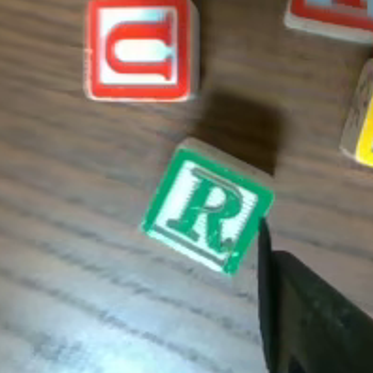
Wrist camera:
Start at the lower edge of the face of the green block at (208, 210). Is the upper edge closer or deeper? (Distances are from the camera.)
Closer.
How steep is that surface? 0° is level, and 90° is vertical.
2°.
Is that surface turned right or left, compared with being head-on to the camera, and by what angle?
5° left.
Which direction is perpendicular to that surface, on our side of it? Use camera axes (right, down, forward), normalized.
[-0.11, 0.18, -0.98]
